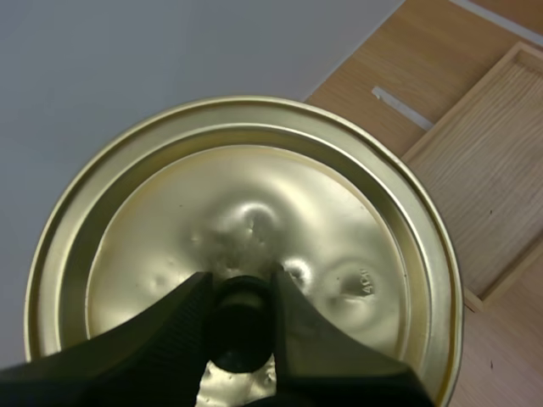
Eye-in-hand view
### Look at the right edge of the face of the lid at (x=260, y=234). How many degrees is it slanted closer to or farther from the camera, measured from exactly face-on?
3° closer

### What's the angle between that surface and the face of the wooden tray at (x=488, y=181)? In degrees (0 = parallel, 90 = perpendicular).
23°

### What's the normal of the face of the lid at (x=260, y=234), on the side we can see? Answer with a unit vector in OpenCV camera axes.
x=-0.01, y=0.06, z=-1.00

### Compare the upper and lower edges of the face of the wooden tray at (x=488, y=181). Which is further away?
upper

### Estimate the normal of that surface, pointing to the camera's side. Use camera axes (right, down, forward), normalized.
x=-0.23, y=-0.26, z=-0.94

